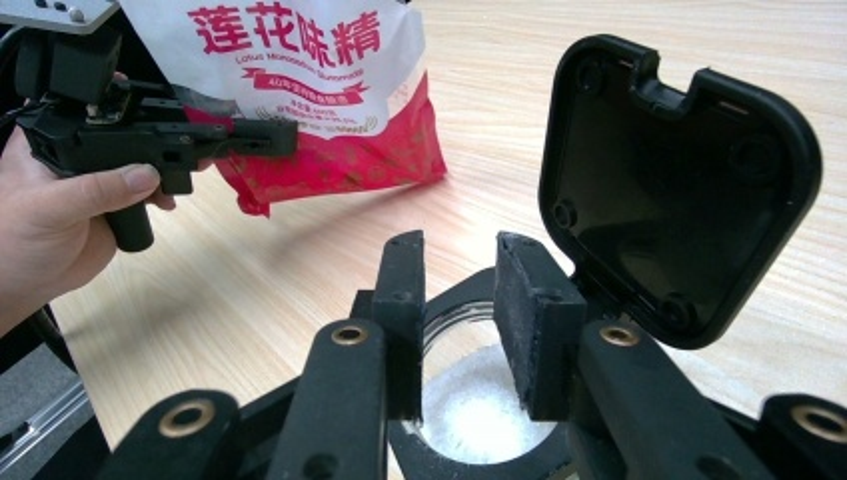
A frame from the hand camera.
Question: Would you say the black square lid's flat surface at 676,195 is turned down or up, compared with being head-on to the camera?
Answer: down

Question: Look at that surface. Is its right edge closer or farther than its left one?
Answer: closer

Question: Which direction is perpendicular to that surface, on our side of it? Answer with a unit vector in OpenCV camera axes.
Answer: (-0.91, 0.33, -0.26)

